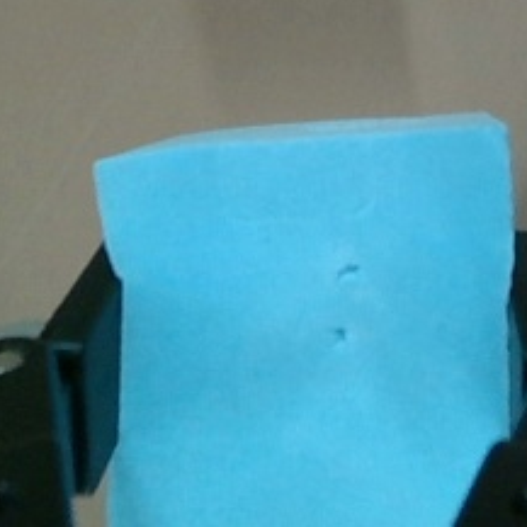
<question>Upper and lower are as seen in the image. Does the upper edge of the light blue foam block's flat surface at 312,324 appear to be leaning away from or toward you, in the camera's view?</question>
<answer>toward me</answer>
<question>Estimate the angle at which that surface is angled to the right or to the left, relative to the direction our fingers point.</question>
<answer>to the left by 1°</answer>
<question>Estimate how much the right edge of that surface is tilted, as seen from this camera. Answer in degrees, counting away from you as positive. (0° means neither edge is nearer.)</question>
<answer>-6</answer>
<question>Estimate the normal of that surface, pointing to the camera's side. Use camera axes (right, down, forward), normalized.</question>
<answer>(-0.15, 0.25, -0.96)</answer>
